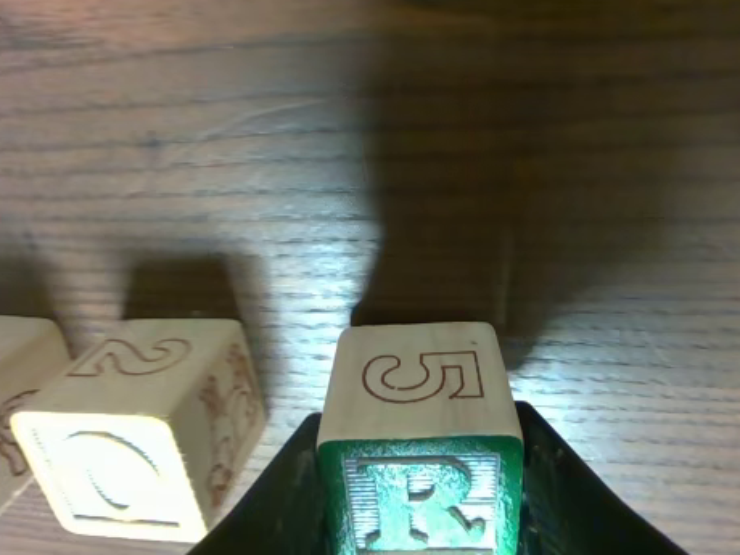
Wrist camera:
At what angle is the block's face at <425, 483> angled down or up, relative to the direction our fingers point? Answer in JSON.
{"direction": "up", "degrees": 5}
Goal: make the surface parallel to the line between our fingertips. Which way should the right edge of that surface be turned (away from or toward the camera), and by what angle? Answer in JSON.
{"turn": "none", "degrees": 0}
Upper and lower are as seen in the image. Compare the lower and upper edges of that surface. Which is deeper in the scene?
lower
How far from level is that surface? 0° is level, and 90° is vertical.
9°
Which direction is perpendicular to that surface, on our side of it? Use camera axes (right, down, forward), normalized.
(-0.08, 0.36, -0.93)
